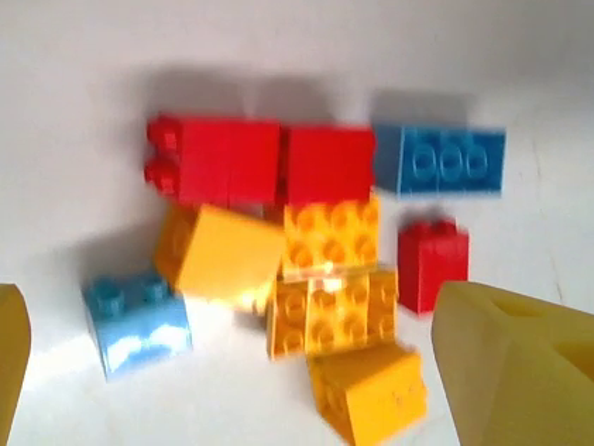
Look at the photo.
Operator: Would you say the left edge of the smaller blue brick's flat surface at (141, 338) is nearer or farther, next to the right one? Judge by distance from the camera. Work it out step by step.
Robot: Normal (right, down, forward): x=0.49, y=0.25, z=-0.83
Result: Nearer.
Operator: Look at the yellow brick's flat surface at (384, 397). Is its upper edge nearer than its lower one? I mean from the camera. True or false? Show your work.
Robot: Normal (right, down, forward): x=0.50, y=0.23, z=-0.84
Result: True.
